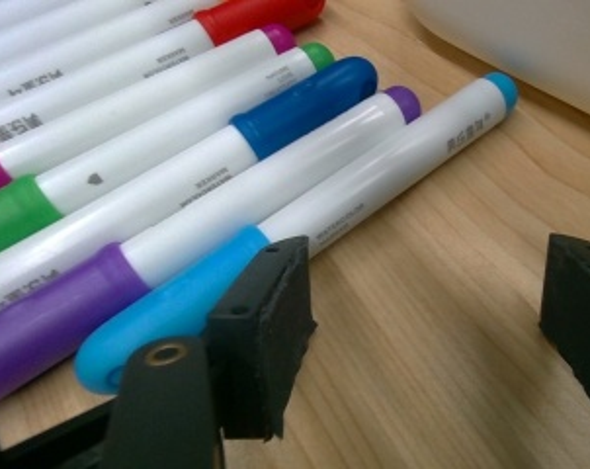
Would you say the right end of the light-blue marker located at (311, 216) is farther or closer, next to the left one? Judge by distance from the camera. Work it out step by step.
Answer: Ends: right (515, 88); left (72, 367)
Axis, left to right (right, down, forward): [0.83, -0.54, 0.14]
Result: Farther.
